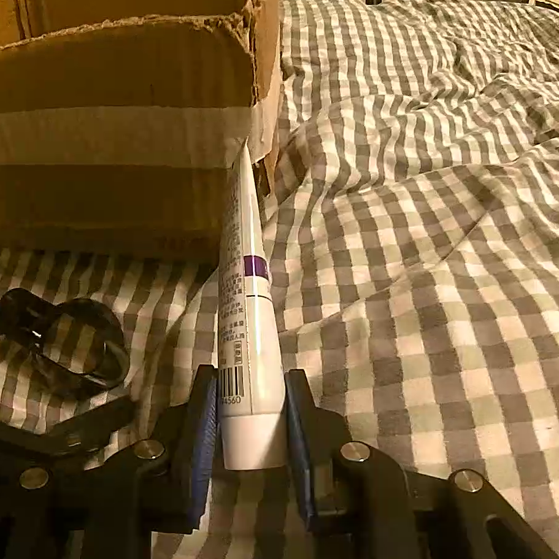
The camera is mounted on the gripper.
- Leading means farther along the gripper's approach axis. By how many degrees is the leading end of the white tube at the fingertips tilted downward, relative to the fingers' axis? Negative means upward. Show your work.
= Ends: upper (240, 143); lower (252, 470)
Axis, lower to upper (right, down, forward): [-0.07, -0.90, 0.42]
Fingers: [-0.08, -0.25, 0.96]
Result: -50
